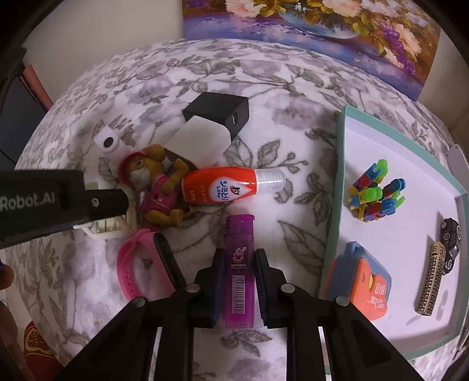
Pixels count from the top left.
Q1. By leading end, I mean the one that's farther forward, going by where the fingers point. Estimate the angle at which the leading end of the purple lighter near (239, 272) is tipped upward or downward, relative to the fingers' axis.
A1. upward by 57°

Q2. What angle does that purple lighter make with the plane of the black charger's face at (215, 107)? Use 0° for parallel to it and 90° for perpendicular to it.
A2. 3°

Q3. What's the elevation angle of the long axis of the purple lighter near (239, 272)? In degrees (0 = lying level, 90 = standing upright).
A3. 1°

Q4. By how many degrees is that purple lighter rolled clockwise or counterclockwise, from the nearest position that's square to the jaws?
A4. clockwise by 1°

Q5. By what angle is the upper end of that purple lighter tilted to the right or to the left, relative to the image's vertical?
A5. to the right by 1°

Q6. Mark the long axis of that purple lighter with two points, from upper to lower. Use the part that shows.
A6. (239, 214) and (238, 329)

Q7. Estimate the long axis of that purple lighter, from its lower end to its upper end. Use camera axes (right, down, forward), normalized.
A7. (0.02, -0.92, 0.40)

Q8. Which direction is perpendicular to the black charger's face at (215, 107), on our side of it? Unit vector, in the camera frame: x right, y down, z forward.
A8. (-0.14, -0.45, -0.88)

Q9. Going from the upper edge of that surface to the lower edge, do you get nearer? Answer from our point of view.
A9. yes

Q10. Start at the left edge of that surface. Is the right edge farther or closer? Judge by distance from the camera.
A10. closer

